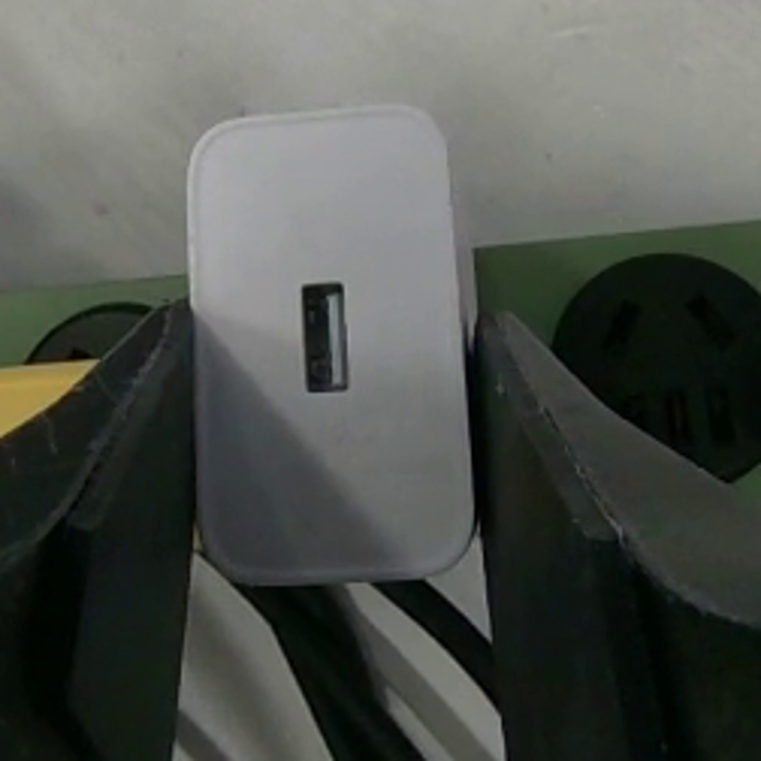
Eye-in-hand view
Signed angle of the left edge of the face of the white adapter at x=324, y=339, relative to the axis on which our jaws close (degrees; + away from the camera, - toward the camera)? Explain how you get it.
Normal (right, down, forward): (-0.08, -0.13, -0.99)
Line between the fingertips: (1.00, 0.00, 0.02)
Result: 6
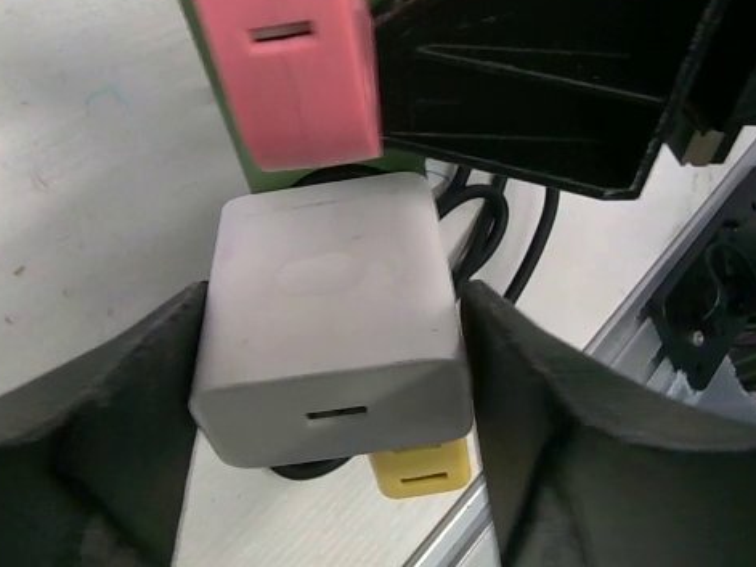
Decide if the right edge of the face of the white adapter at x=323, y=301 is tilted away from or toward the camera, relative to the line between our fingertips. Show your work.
Normal (right, down, forward): (-0.14, -0.61, -0.78)
Line between the fingertips: (1.00, 0.00, 0.02)
Result: toward the camera
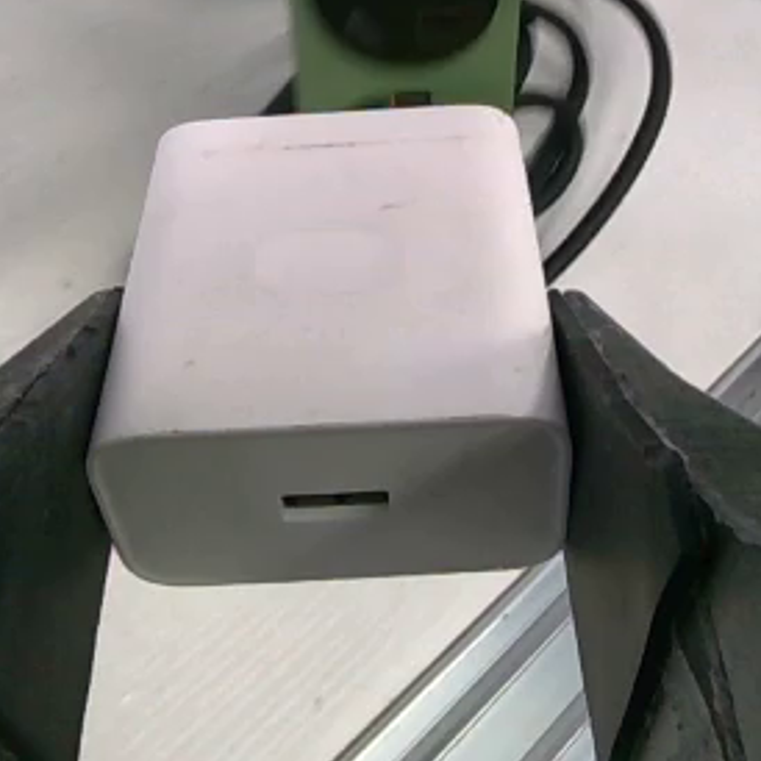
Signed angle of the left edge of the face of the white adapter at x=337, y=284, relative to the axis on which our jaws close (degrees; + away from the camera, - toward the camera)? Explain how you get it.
Normal (right, down, forward): (-0.05, -0.59, -0.80)
Line between the fingertips: (1.00, 0.00, -0.01)
Result: 3
